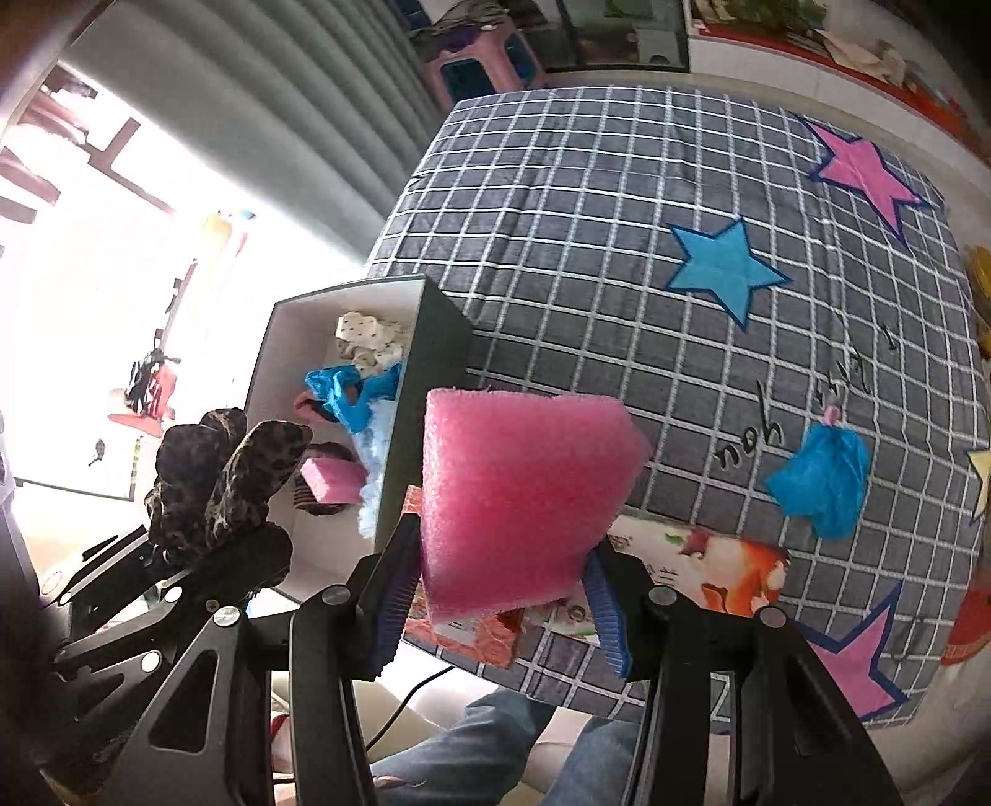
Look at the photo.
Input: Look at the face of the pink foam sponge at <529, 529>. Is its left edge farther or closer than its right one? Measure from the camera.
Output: Closer
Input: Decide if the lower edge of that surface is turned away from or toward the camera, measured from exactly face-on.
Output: Away from the camera
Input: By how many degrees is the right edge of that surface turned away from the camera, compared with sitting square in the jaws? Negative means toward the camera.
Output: 11
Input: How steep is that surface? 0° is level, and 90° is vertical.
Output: 53°
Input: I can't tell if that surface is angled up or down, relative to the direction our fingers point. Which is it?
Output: Down
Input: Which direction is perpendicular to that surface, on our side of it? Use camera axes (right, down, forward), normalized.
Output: [0.19, 0.50, -0.85]
